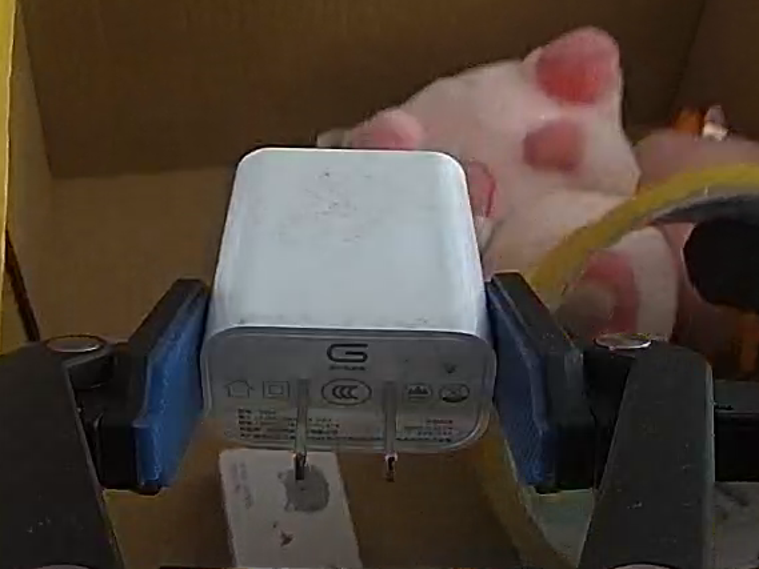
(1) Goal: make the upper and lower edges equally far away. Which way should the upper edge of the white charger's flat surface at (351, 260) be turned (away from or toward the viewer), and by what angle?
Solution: Turn it toward the viewer by 45 deg
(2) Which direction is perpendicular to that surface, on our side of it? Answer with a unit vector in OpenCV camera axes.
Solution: [0.01, -0.69, -0.73]
